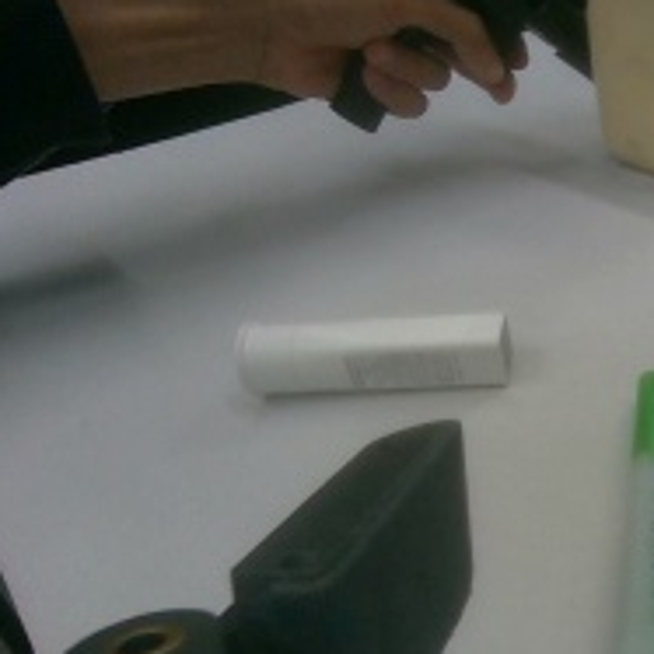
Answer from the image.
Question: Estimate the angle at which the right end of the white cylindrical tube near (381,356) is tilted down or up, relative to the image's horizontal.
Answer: 3 degrees up

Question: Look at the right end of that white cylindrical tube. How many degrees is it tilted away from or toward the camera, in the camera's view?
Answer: 19 degrees toward

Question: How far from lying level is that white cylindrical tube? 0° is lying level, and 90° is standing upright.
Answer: 2 degrees

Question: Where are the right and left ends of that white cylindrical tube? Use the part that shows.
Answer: (509,349) and (238,363)

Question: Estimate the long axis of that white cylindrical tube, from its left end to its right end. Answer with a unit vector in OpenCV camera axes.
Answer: x=0.93, y=-0.07, z=-0.37

